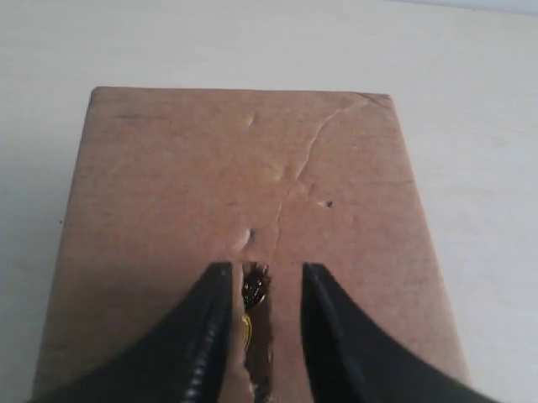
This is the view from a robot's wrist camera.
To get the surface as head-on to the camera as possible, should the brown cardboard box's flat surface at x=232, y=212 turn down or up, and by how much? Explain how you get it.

Normal (right, down, forward): (0.12, -0.46, -0.88)
Result: Turn it down by 26°.

